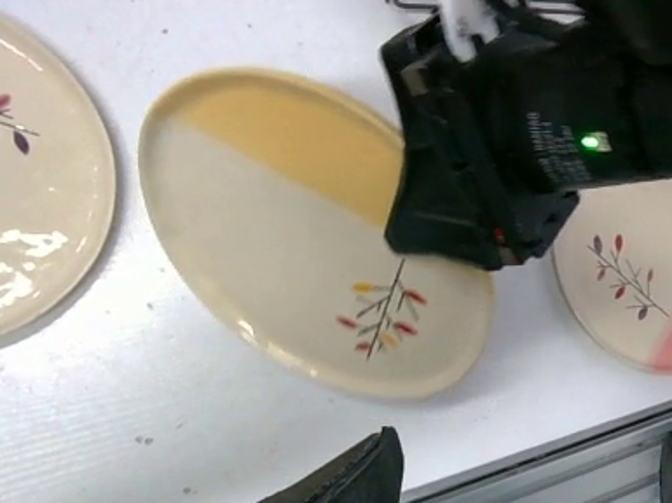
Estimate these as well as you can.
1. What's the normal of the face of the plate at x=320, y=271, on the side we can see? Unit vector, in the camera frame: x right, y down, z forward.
(-0.30, 0.34, -0.89)
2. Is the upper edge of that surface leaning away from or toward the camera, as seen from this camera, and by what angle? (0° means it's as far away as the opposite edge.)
Toward the camera by 23 deg.
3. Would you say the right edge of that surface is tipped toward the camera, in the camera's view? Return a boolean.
True
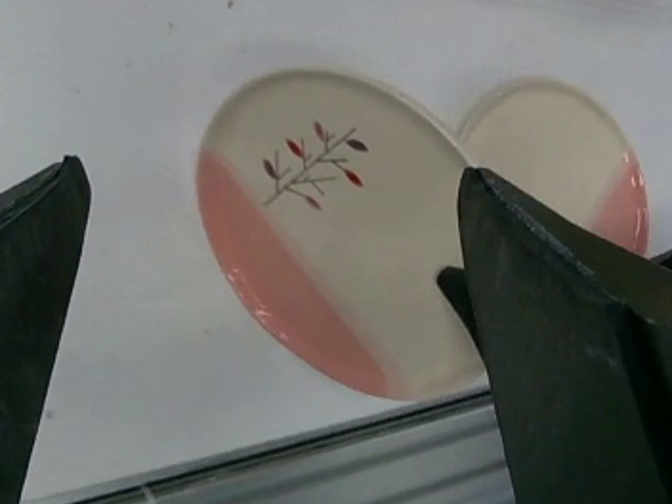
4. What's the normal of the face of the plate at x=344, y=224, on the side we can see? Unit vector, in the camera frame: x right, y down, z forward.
(-0.48, 0.47, -0.74)
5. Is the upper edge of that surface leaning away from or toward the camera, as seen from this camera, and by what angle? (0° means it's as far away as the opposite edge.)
Toward the camera by 30 deg.
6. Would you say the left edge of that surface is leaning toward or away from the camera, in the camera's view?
Away from the camera.
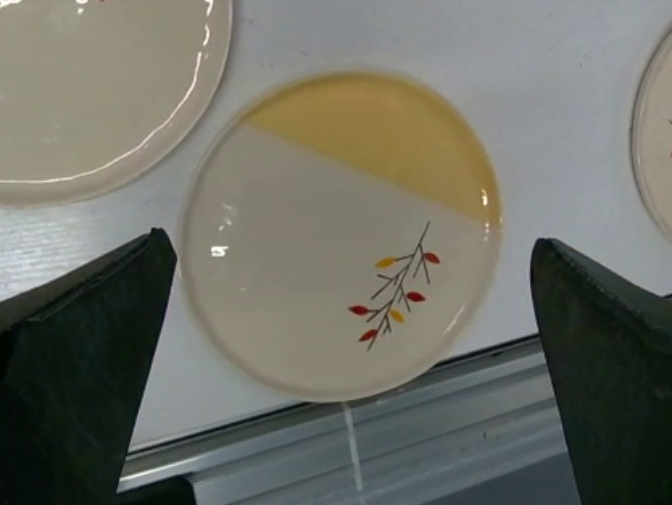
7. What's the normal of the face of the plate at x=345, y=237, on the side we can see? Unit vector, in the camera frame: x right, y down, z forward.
(0.26, 0.27, -0.93)
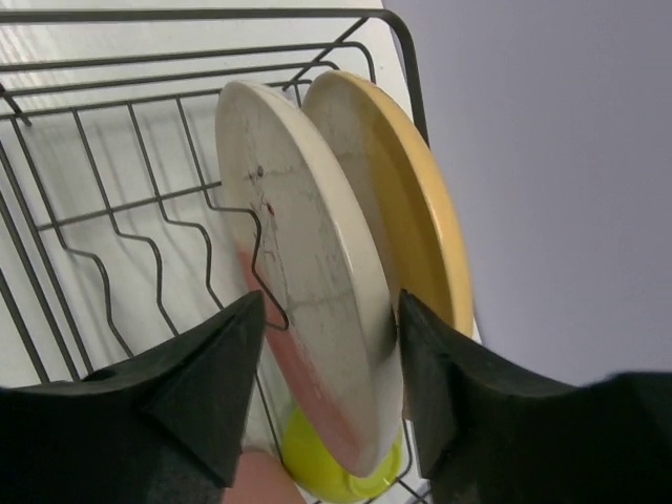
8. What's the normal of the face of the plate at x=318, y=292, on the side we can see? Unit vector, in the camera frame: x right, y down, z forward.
(-0.89, 0.27, -0.36)
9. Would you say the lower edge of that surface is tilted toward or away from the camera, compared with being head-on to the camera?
Away from the camera.
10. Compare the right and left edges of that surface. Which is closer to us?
The right edge.
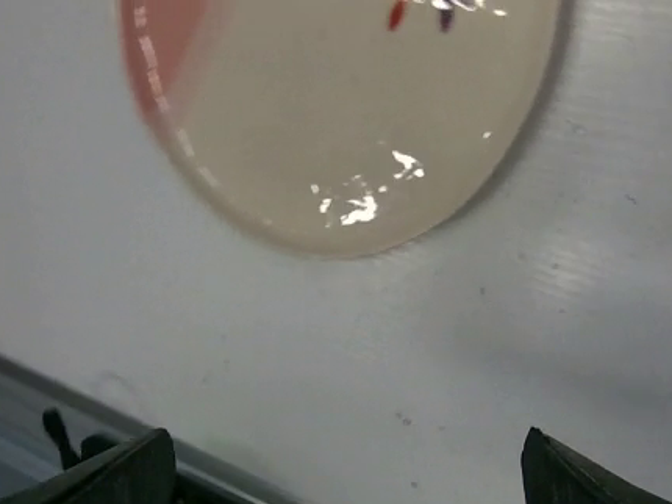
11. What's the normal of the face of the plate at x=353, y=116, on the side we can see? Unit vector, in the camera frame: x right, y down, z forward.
(-0.47, 0.21, -0.86)
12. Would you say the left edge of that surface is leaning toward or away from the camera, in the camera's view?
Away from the camera.
